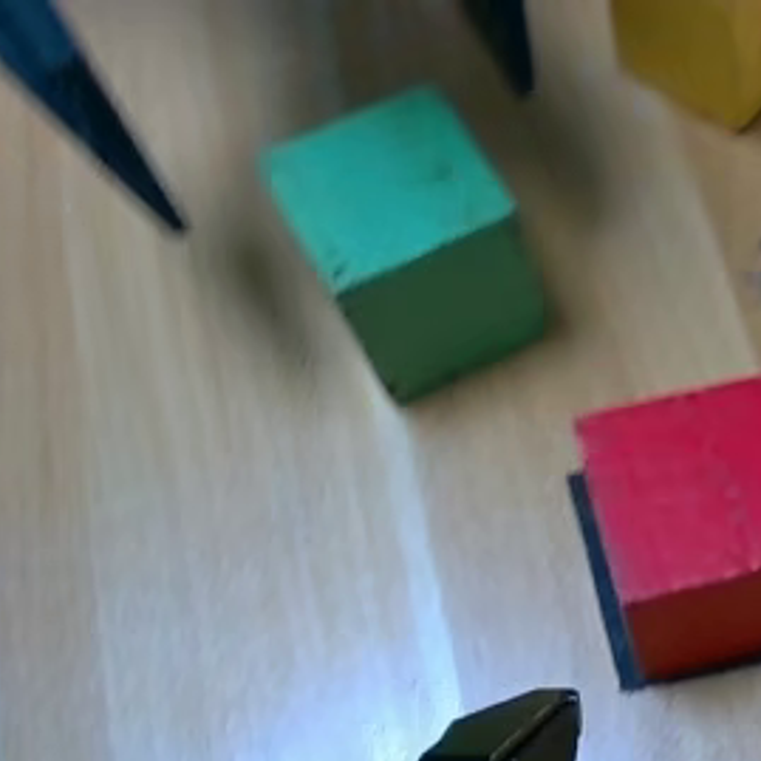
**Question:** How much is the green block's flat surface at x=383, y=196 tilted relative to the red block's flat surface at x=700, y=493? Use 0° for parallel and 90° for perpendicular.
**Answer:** 2 deg.

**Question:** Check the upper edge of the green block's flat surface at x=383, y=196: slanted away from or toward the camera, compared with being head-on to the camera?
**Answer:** Away from the camera.

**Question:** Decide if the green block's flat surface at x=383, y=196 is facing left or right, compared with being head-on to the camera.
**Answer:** Left.

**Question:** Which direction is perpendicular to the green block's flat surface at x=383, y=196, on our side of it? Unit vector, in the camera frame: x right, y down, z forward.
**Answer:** x=-0.26, y=-0.57, z=-0.77

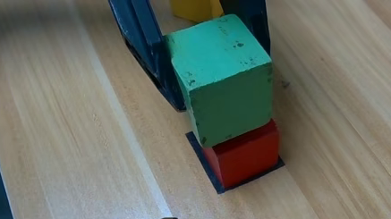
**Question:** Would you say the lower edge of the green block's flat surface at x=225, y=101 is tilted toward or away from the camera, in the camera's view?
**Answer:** Away from the camera.

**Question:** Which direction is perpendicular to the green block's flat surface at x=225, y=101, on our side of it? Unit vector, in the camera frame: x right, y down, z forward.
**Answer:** x=0.32, y=0.61, z=-0.72

